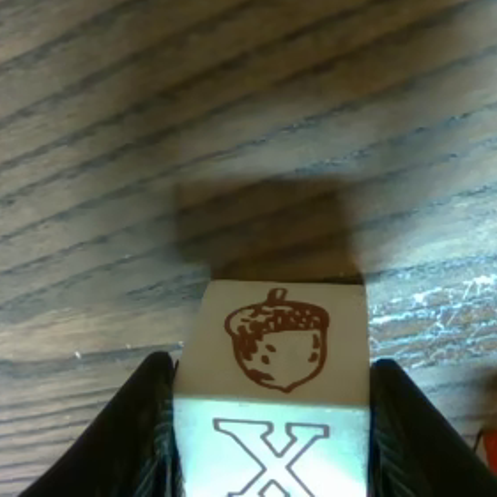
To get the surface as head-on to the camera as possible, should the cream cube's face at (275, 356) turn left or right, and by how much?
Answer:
turn it right by 4°
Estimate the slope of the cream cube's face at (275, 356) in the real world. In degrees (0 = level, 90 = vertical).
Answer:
89°
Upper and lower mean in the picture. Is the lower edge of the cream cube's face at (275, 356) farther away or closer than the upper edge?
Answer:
closer
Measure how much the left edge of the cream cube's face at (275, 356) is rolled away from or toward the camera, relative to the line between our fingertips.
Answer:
away by 2°
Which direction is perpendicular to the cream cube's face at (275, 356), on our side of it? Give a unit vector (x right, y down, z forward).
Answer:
x=-0.07, y=-0.82, z=-0.56
